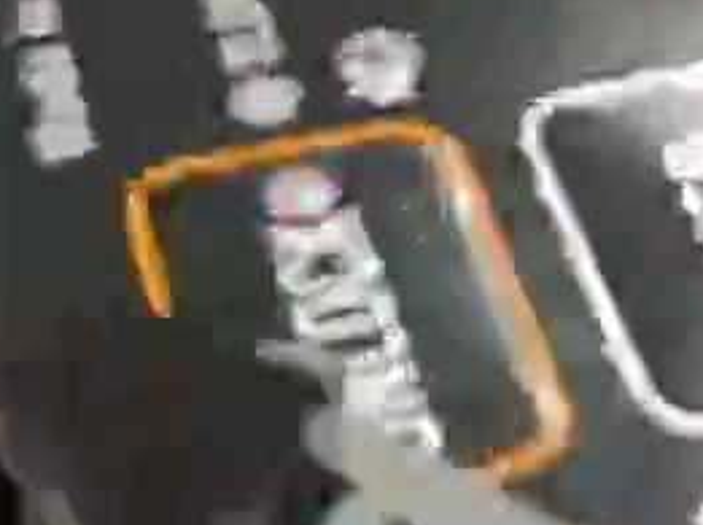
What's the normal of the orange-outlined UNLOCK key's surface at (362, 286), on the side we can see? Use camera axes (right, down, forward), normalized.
[0.03, -0.62, -0.78]

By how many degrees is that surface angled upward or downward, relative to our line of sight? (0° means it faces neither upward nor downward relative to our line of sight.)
Up by 38°

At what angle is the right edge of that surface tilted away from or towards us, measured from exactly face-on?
Away by 2°

